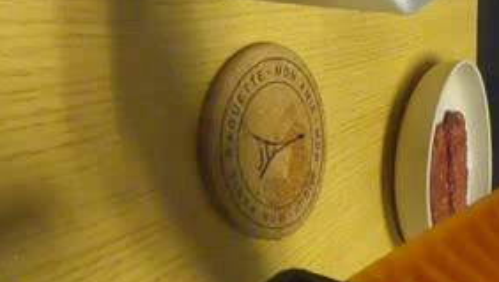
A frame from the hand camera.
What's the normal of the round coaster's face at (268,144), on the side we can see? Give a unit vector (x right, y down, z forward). [0.78, 0.17, -0.60]
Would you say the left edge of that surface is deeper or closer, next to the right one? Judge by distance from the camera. closer
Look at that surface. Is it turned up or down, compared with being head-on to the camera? down
